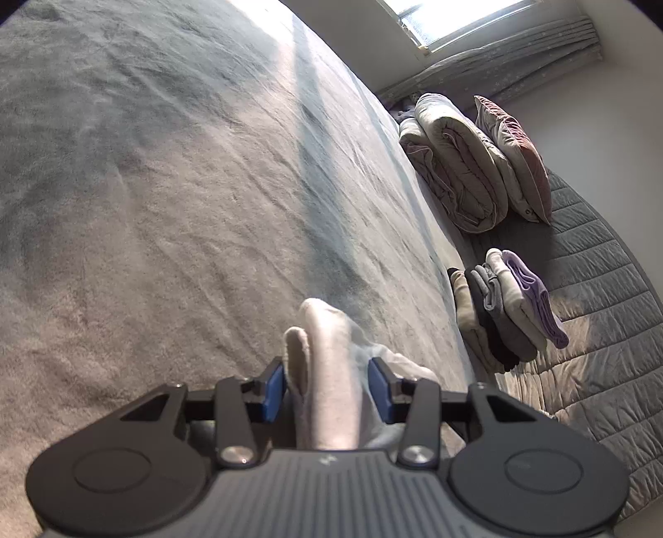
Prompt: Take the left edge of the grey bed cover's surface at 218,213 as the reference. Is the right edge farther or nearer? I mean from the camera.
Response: Farther.

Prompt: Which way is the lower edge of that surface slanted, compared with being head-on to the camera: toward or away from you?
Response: Toward.

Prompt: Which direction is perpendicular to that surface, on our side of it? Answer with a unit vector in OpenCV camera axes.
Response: (0.77, -0.44, -0.47)

